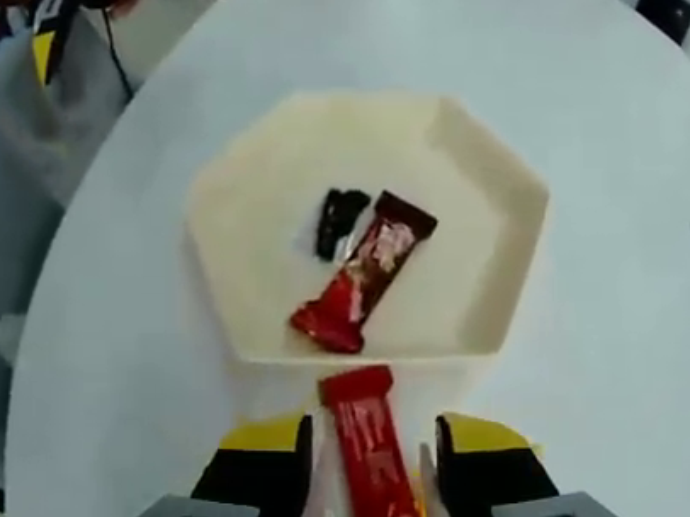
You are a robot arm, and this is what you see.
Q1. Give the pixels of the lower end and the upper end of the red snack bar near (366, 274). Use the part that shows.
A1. (320, 346) and (412, 203)

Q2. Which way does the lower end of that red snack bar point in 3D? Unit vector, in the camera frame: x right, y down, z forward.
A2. x=-0.52, y=0.75, z=-0.41

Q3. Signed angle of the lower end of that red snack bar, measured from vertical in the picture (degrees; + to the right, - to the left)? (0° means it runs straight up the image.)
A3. -33

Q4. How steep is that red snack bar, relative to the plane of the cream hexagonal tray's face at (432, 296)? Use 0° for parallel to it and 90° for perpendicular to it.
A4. 2 deg.

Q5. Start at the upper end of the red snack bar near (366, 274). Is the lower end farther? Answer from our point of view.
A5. Nope.

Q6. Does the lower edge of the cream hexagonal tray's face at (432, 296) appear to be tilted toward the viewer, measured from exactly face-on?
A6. Yep.

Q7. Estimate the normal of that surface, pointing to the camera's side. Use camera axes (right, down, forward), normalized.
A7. x=-0.03, y=-0.52, z=-0.85

